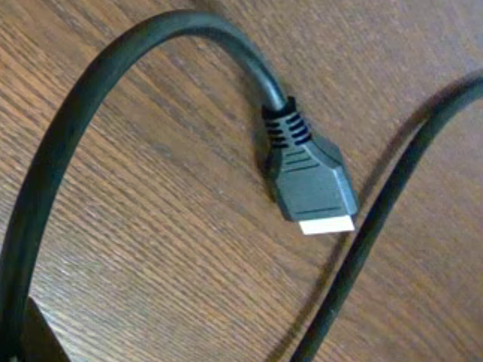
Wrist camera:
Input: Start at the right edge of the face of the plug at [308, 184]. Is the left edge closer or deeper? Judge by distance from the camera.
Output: closer
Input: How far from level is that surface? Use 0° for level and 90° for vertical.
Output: 41°
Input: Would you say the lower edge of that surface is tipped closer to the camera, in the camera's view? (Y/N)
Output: N
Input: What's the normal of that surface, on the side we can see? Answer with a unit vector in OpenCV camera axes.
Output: (0.16, 0.58, -0.80)
